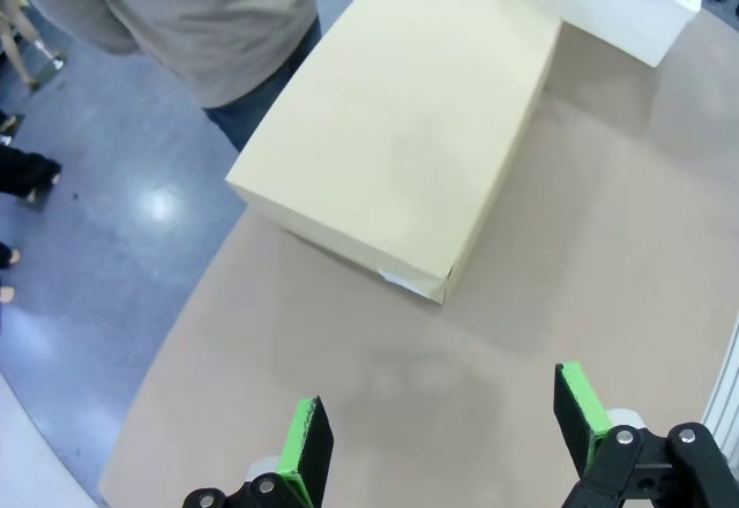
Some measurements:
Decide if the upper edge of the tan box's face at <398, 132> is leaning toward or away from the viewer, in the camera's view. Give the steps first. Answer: Normal (right, down, forward): [-0.12, -0.27, -0.96]
Result: away
